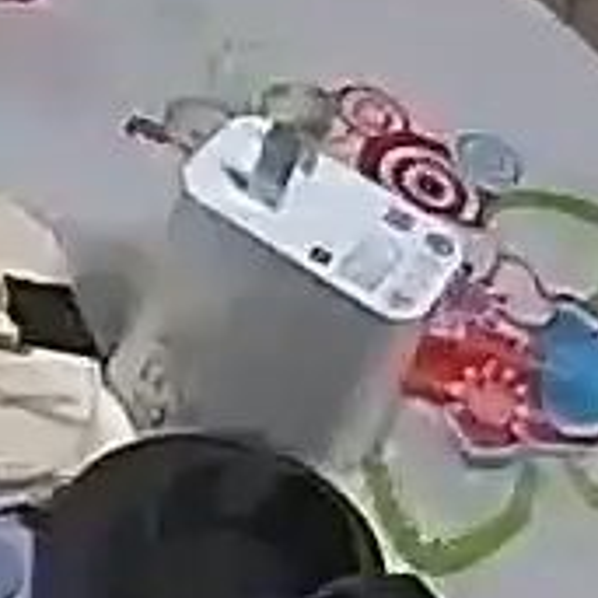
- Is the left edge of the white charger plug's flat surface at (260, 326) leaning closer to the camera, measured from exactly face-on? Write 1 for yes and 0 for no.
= 0
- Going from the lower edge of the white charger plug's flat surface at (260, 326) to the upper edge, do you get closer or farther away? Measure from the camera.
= closer
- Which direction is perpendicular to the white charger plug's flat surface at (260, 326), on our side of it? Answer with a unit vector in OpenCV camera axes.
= x=-0.40, y=0.48, z=-0.78
